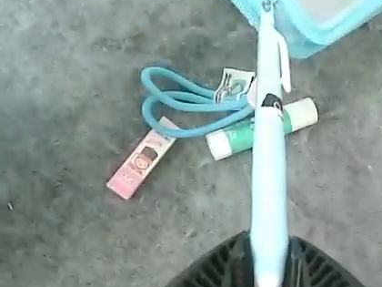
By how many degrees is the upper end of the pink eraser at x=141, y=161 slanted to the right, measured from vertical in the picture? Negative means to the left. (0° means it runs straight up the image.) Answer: 38
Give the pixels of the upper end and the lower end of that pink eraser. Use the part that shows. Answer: x=164, y=131 and x=116, y=193
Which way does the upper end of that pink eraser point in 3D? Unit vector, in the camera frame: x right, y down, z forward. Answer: (0.58, -0.79, 0.18)
